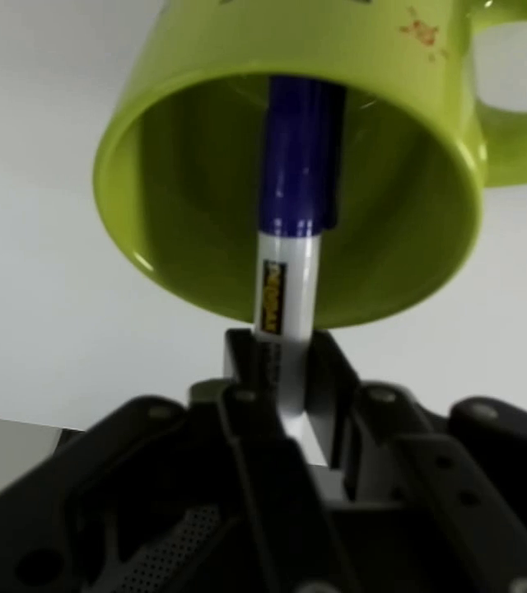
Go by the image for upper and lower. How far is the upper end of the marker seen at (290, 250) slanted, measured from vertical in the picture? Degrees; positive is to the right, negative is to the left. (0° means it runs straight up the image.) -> 5
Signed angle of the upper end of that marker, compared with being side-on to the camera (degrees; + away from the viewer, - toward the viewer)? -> -14
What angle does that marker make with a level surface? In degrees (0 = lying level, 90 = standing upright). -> 37 degrees
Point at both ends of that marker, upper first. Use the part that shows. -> (307, 76) and (275, 414)
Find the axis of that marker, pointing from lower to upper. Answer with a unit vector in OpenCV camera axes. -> (0.08, -0.95, -0.30)
